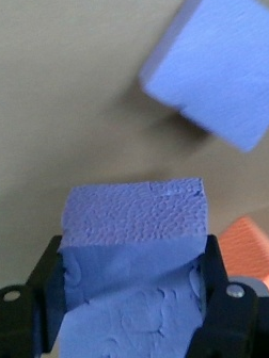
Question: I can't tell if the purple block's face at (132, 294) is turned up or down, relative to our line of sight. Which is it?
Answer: Down

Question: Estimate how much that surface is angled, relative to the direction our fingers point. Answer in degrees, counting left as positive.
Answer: 2

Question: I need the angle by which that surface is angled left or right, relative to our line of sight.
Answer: 6° left

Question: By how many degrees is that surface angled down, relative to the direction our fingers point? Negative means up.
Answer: -2

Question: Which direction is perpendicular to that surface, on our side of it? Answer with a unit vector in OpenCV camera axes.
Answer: x=-0.09, y=0.26, z=-0.96

